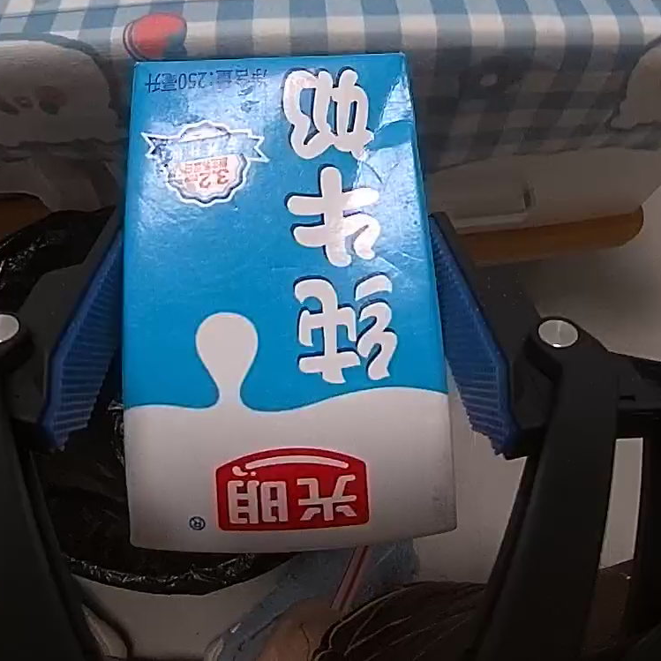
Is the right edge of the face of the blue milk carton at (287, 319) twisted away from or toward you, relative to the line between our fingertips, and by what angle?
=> 0 degrees
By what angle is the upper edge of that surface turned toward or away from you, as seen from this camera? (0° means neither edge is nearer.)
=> away by 4 degrees
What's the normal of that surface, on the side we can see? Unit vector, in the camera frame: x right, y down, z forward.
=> x=0.09, y=-0.06, z=-0.99
